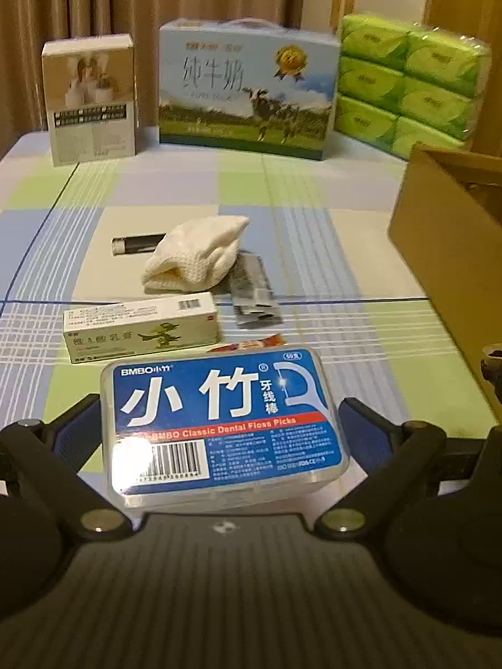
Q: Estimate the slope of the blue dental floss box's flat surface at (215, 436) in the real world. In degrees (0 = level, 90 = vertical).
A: 8°
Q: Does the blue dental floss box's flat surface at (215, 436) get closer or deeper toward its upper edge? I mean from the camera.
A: deeper
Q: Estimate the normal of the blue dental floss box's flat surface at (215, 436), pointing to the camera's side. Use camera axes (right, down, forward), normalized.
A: [0.12, -0.55, -0.83]
